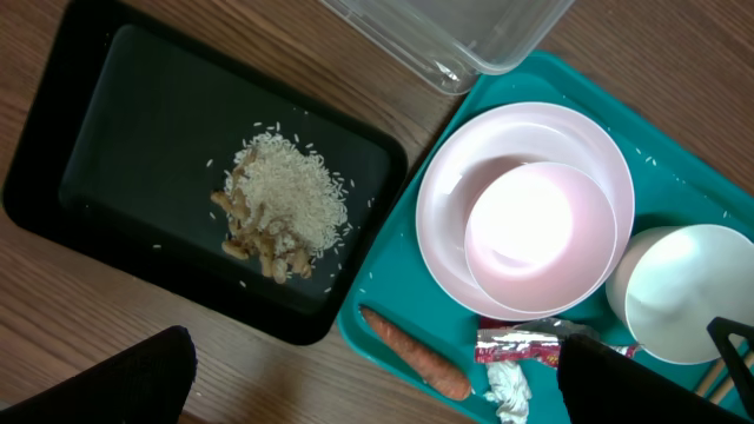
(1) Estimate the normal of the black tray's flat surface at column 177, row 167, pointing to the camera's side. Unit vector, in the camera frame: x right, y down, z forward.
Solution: x=0.03, y=0.17, z=-0.99
